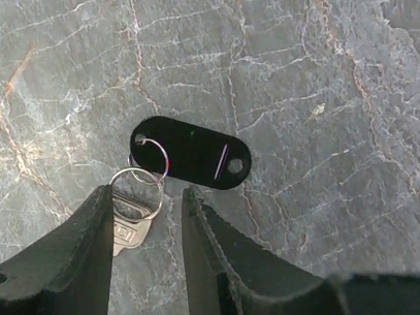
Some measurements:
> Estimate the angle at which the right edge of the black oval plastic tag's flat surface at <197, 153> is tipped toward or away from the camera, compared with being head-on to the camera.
away from the camera by 8°
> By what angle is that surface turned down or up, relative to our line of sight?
down by 11°
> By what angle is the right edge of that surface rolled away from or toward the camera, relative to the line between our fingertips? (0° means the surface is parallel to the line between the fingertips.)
away from the camera by 2°
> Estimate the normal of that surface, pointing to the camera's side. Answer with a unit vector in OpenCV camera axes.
(0.16, 0.21, -0.97)
